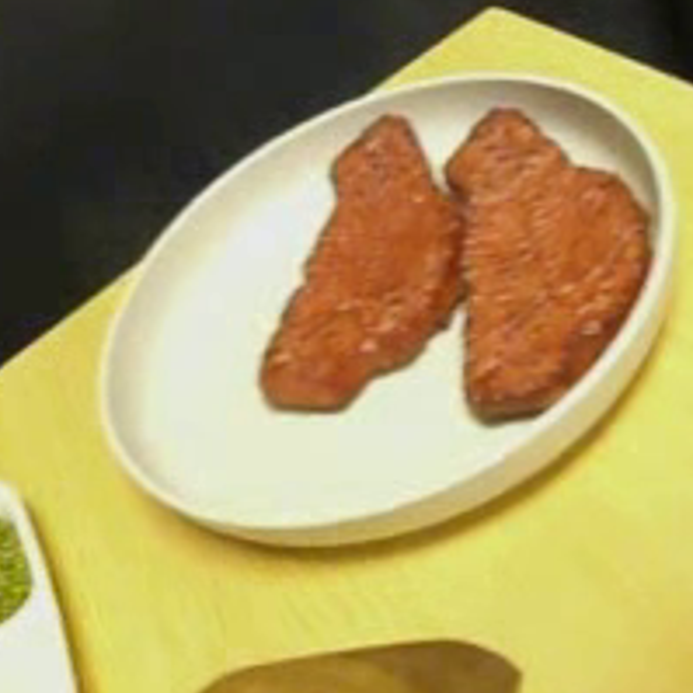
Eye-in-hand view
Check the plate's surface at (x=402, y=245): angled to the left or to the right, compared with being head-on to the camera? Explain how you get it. Normal (right, down, forward): (-0.57, -0.56, -0.60)
Result: To the left.
